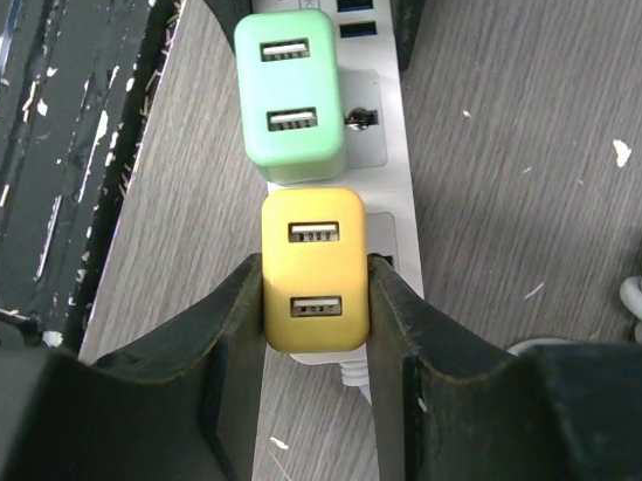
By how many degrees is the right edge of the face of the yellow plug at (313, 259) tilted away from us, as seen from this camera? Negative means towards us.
0
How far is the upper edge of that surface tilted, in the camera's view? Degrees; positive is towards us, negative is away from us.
3
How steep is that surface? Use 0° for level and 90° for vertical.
7 degrees
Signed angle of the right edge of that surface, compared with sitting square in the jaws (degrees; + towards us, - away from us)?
-1
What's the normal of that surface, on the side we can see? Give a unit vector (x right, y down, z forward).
x=0.01, y=0.01, z=-1.00
